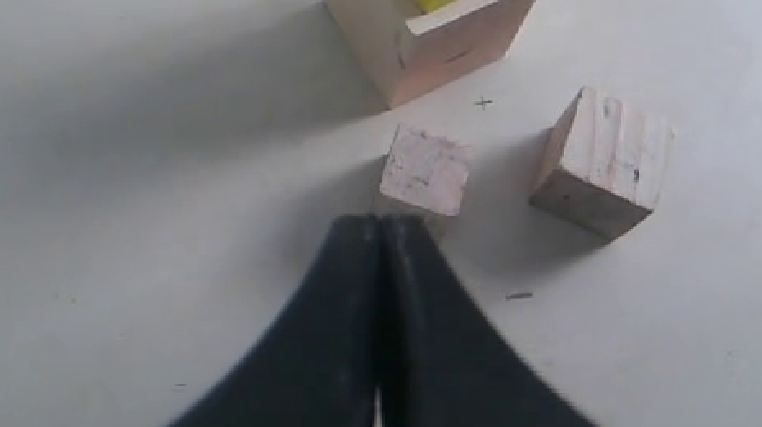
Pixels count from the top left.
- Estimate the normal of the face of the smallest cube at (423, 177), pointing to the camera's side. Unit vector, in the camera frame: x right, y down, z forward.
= (0.12, -0.31, -0.94)
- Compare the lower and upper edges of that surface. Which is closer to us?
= Lower
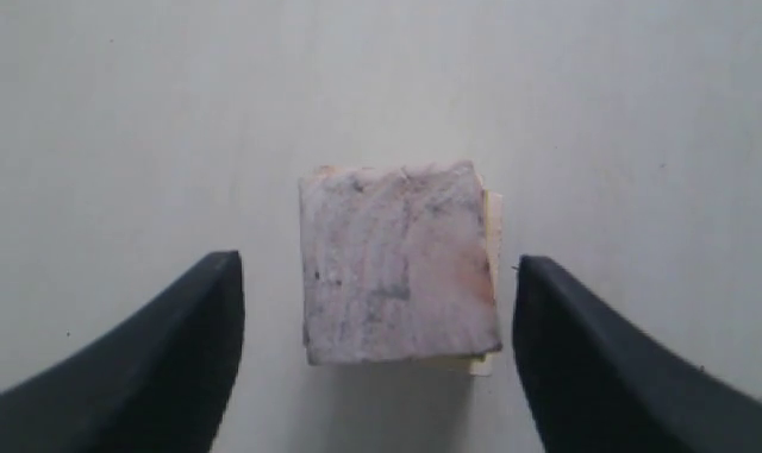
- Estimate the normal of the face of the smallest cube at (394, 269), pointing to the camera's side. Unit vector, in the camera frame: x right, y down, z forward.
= (-0.08, -0.11, -0.99)
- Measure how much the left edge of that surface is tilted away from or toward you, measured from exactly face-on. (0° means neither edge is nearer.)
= 3 degrees away
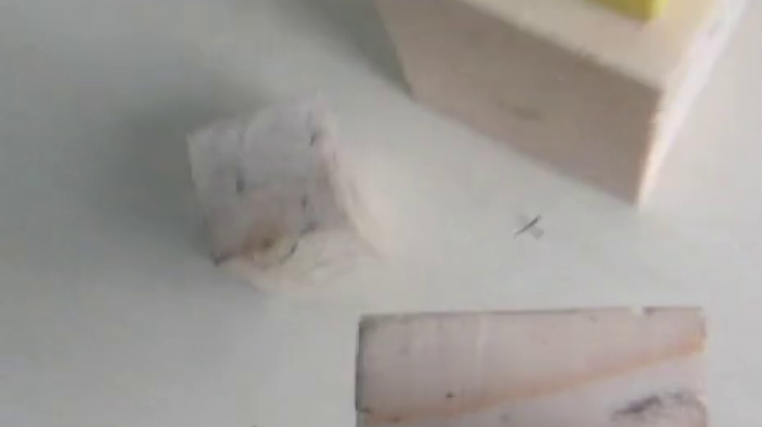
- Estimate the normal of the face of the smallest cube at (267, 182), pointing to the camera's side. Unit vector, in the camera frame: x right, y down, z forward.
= (-0.25, -0.25, -0.94)
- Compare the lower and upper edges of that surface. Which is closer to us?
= Lower
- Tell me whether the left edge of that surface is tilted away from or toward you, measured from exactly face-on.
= Away
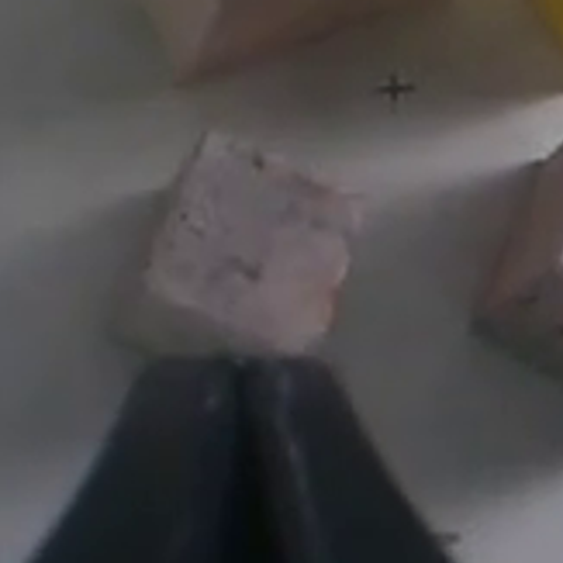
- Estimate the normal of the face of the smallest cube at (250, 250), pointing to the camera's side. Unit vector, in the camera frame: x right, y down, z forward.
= (0.25, -0.25, -0.94)
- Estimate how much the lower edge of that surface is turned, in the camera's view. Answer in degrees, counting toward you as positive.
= 16
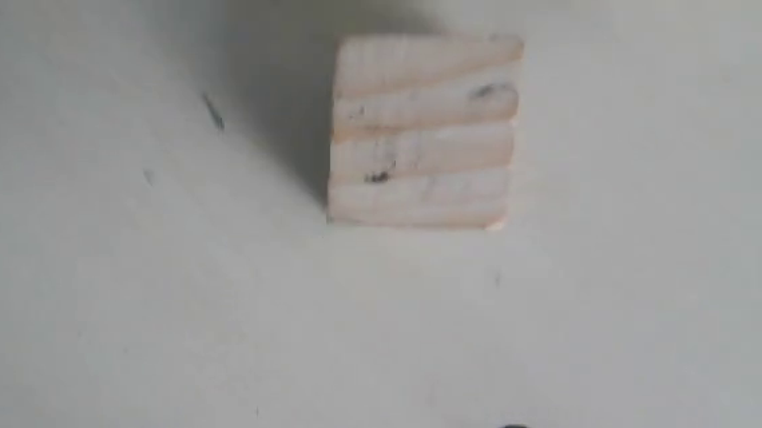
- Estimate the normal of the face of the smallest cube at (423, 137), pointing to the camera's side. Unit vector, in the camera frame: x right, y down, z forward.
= (-0.05, 0.01, -1.00)
